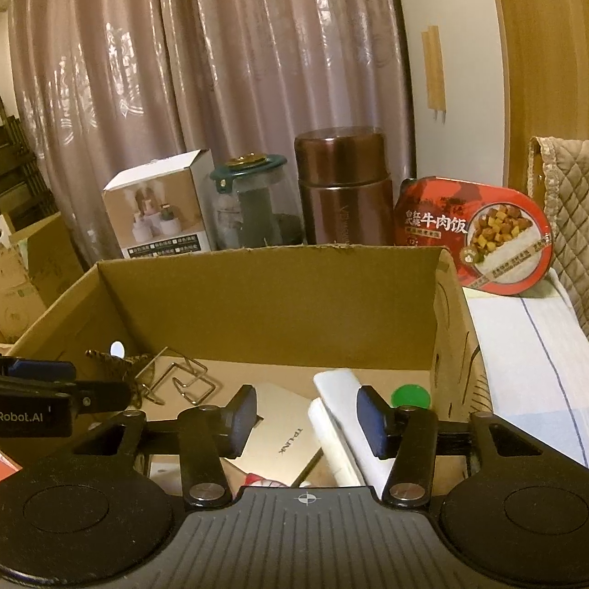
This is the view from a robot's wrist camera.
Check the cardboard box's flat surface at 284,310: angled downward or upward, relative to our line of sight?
Downward.
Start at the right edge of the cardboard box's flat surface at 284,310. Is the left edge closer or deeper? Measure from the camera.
Deeper.
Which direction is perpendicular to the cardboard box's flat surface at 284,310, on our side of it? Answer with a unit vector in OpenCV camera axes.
x=-0.23, y=0.55, z=-0.80
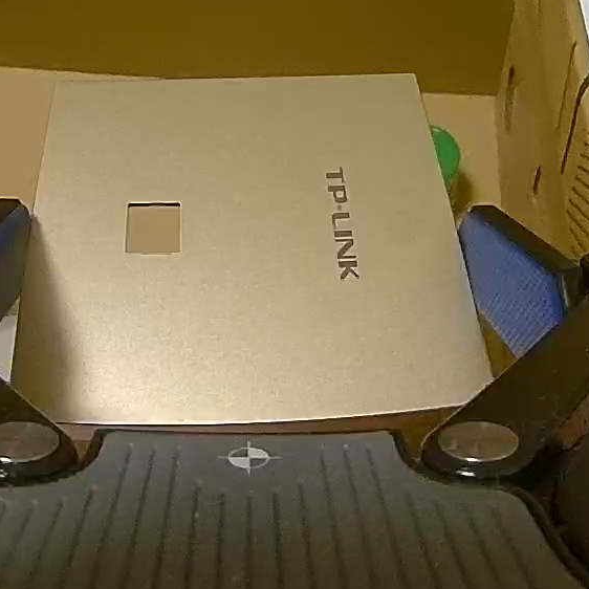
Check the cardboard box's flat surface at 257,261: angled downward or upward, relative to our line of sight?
Upward.
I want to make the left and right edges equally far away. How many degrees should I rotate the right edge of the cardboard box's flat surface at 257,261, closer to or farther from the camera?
0°.
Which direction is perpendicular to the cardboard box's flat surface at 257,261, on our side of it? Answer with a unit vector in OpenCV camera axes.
x=0.04, y=-0.44, z=-0.90
